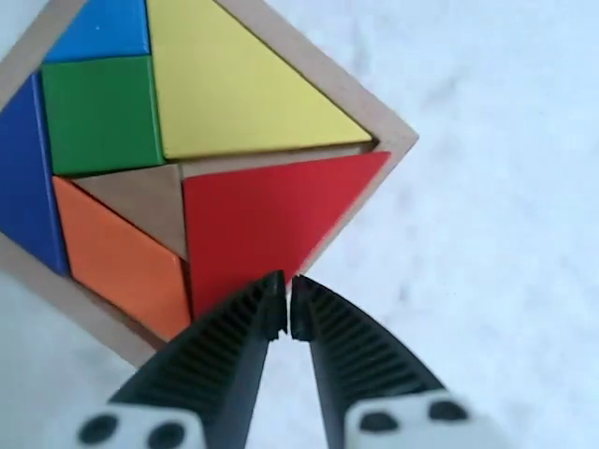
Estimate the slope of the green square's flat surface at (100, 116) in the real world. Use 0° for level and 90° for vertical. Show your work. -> Normal (right, down, forward): [0.03, 0.09, -1.00]
Up: [0.04, 0.07, -1.00]
Result: 1 degree
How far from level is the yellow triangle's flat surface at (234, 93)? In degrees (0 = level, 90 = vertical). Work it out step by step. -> Normal (right, down, forward): [0.05, 0.07, -1.00]
Up: [0.04, 0.07, -1.00]
Result: 0 degrees
